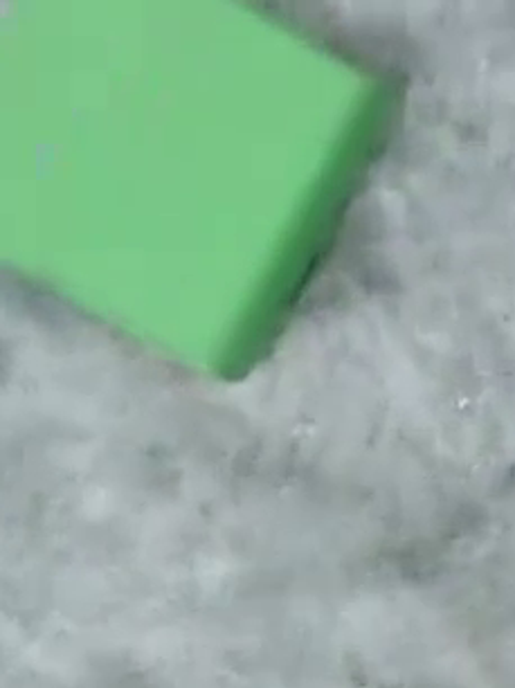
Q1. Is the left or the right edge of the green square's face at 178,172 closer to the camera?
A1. right

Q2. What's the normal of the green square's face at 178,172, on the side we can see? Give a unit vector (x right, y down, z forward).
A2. x=-0.38, y=-0.03, z=-0.92

